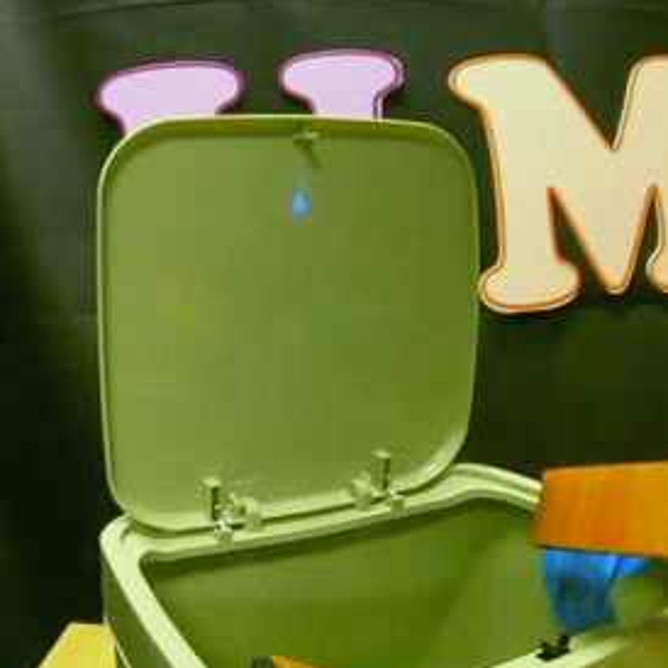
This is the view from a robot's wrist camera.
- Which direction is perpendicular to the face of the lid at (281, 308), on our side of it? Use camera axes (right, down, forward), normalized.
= (0.45, 0.21, -0.87)
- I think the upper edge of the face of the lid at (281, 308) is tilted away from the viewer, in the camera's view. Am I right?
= No
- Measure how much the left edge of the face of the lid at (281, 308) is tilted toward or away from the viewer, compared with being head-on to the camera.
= Toward by 23 deg
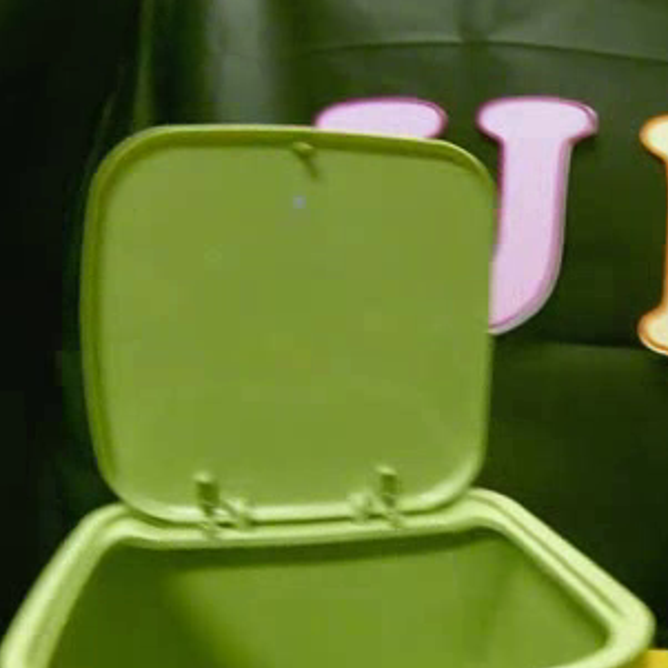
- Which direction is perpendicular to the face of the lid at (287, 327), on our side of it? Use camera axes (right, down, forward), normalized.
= (0.04, 0.18, -0.98)
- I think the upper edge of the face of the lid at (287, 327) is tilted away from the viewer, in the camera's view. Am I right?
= No
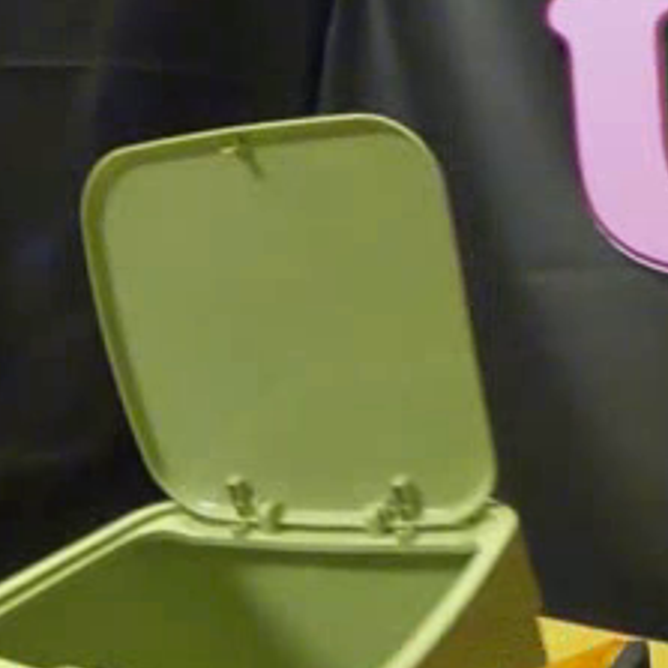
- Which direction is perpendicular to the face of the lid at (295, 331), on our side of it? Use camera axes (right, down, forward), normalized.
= (-0.40, 0.31, -0.86)
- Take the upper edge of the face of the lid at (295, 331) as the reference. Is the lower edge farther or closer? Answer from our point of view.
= Farther
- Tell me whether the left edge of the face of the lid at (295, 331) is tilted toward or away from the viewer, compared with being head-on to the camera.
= Away
